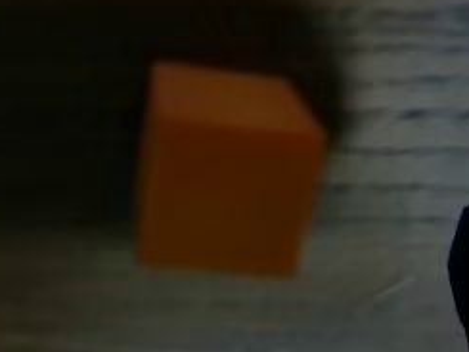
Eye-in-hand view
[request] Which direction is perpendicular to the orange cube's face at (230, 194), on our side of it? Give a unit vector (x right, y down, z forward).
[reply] [0.15, 0.48, -0.87]
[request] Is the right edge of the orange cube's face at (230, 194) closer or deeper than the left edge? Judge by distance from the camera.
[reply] deeper
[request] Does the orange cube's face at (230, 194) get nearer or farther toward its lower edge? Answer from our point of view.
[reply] farther
